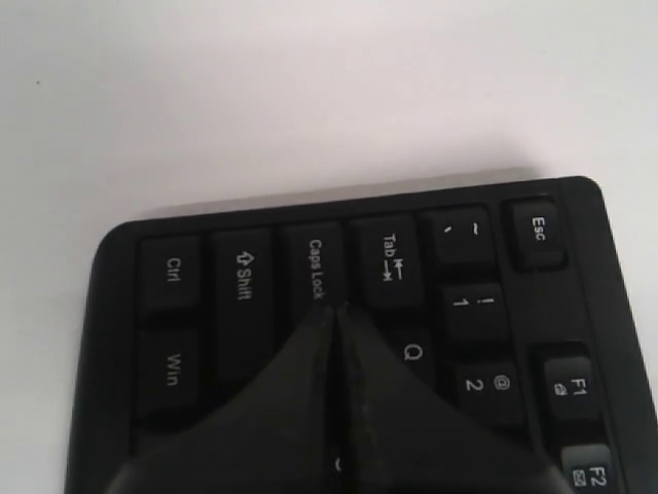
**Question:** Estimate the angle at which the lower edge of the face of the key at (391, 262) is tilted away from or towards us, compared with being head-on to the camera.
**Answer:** 13 deg towards us.

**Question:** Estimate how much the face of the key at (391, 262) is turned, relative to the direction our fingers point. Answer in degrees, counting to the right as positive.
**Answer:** -5

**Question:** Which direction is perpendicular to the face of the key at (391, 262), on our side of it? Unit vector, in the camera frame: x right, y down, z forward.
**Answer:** (-0.05, -0.25, -0.97)

